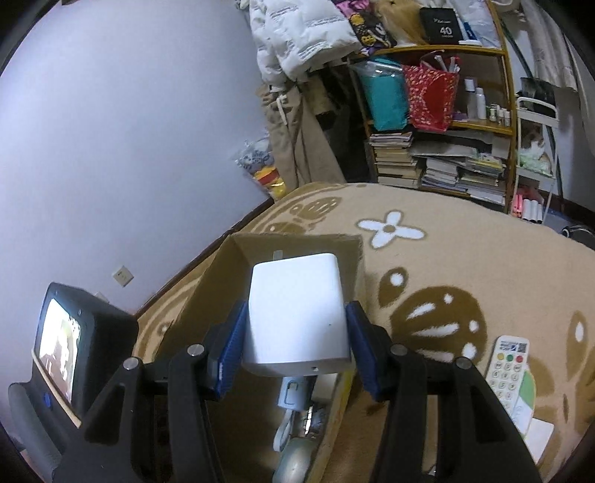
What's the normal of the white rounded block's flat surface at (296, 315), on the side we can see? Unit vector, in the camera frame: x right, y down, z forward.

x=-0.19, y=-0.55, z=-0.81

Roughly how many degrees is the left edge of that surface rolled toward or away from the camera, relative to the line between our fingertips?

11 deg away from the camera

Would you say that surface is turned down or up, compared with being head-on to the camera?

Up

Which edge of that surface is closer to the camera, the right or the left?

The right edge

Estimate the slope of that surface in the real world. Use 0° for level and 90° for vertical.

18 deg

